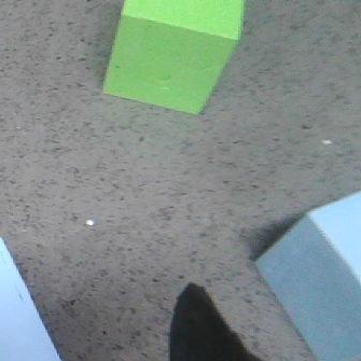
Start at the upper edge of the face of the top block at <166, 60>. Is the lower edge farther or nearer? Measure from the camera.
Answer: Farther
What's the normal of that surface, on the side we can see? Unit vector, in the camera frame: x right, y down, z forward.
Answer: [-0.14, 0.82, -0.56]
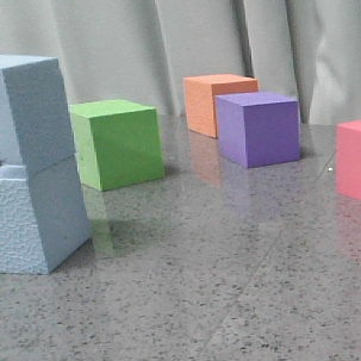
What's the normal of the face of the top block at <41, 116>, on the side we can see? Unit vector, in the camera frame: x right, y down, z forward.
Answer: [0.94, 0.00, -0.33]
